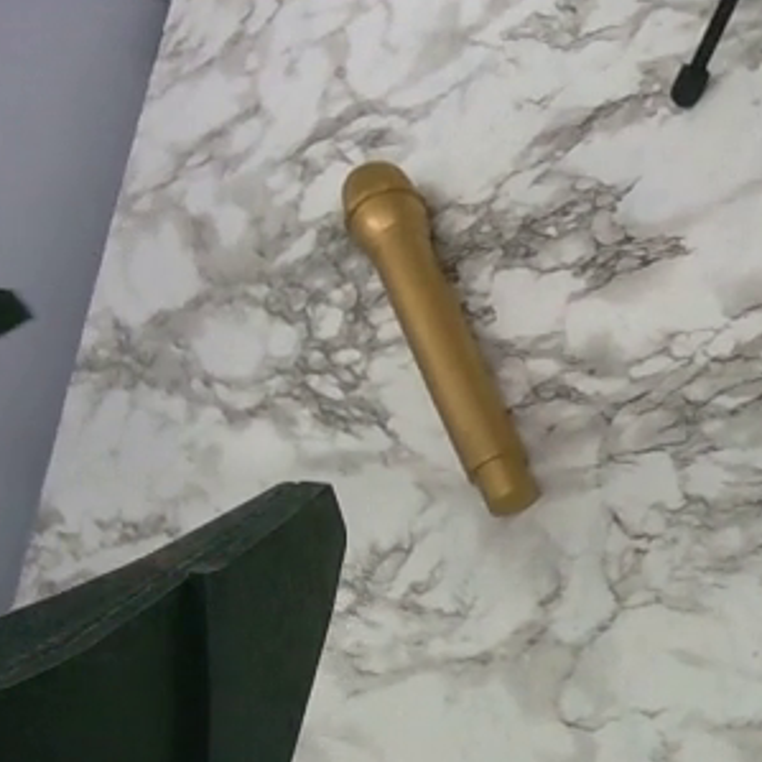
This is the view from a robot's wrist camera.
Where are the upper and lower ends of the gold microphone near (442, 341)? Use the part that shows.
(362, 165) and (519, 510)
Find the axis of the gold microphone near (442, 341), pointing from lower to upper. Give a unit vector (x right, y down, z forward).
(-0.31, -0.78, 0.55)
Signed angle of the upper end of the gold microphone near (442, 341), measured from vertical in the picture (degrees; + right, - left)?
-24
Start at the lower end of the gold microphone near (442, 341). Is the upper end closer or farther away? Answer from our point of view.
farther away
